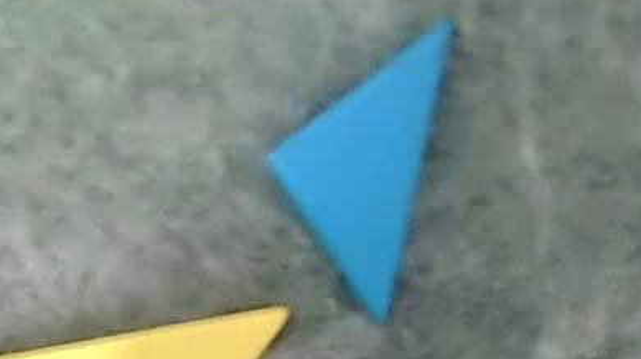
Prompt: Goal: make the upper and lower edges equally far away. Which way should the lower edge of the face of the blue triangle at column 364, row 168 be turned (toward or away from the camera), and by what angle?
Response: Turn it 3 deg away from the camera.

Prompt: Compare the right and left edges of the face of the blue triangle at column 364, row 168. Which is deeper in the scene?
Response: Right.

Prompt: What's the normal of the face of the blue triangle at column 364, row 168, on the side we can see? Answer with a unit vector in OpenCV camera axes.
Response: [0.15, -0.04, -0.99]

